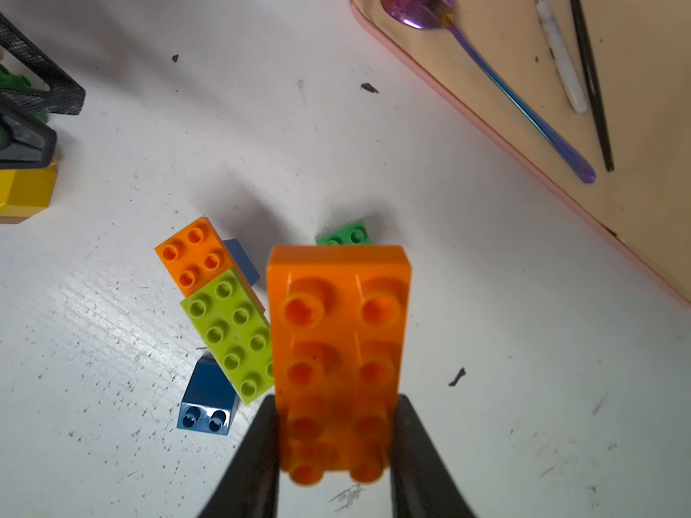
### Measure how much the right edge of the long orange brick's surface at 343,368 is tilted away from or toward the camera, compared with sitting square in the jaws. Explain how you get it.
Normal (right, down, forward): x=0.08, y=0.33, z=-0.94
Line between the fingertips: x=1.00, y=0.01, z=0.04
Result: 2° away

